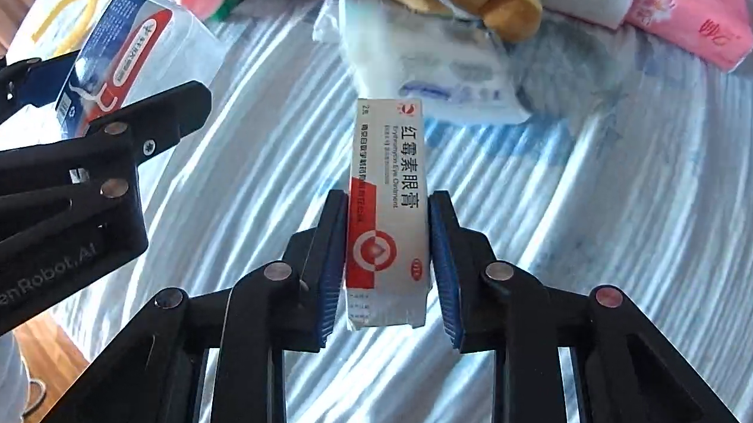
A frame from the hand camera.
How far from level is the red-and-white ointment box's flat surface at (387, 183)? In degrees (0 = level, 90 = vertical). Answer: 9°
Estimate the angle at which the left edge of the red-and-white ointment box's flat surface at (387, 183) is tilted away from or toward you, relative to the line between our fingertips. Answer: Toward by 1°
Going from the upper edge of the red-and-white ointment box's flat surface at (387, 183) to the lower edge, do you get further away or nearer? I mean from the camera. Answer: Nearer
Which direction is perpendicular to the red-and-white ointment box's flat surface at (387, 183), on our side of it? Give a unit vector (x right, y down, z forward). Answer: (-0.01, -0.29, -0.96)
